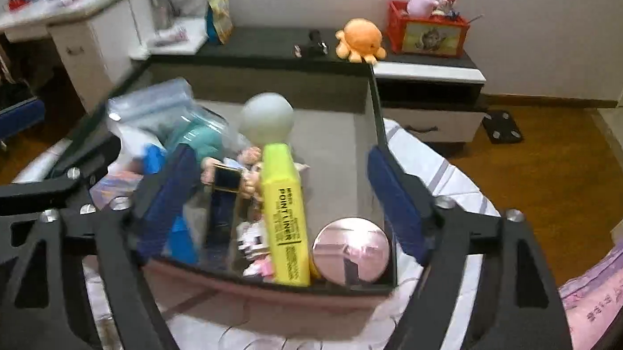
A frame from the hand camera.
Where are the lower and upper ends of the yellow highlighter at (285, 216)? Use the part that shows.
(296, 287) and (275, 143)
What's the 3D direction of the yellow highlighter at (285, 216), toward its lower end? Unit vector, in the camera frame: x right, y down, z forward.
[0.19, 0.92, -0.34]
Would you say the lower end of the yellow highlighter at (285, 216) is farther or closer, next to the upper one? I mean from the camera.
closer
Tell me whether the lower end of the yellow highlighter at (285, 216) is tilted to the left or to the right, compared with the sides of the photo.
right
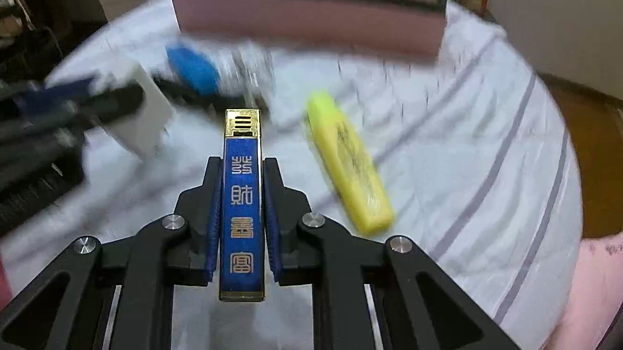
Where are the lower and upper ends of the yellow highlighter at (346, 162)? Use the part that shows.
(379, 231) and (311, 94)
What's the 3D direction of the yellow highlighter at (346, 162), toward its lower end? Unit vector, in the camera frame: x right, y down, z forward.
[0.33, 0.81, -0.48]
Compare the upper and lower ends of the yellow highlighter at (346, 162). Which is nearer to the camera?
lower
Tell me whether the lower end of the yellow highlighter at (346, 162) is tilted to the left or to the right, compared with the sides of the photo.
right
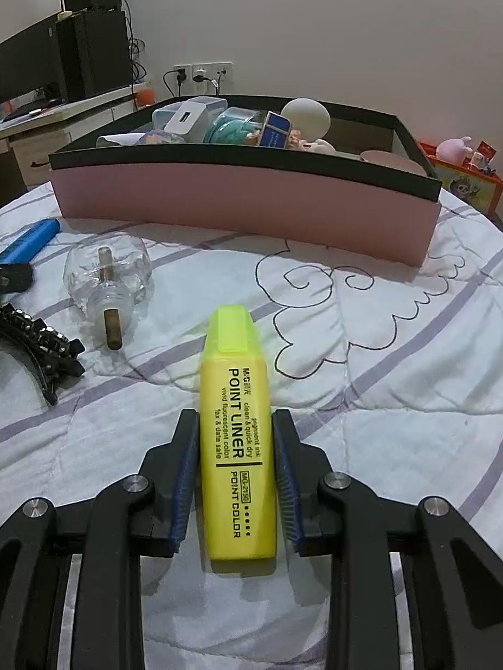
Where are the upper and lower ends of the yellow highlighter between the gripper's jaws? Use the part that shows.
(230, 305) and (242, 566)
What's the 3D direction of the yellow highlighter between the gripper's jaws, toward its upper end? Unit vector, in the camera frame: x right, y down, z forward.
[-0.07, -0.78, 0.63]
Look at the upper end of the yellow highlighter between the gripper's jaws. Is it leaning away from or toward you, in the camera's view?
away
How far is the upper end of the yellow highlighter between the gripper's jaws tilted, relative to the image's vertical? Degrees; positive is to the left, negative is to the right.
3
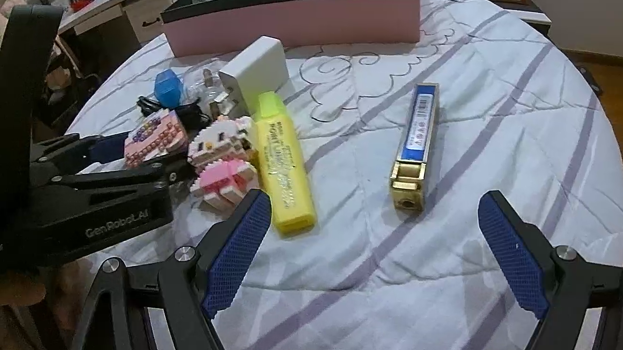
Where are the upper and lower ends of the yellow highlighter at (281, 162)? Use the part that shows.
(268, 91) and (297, 231)
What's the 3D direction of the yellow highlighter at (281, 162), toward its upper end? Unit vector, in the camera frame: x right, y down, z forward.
[-0.22, -0.77, 0.59]
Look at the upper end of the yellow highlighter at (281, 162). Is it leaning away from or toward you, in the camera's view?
away
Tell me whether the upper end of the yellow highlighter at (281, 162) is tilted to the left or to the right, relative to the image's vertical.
left
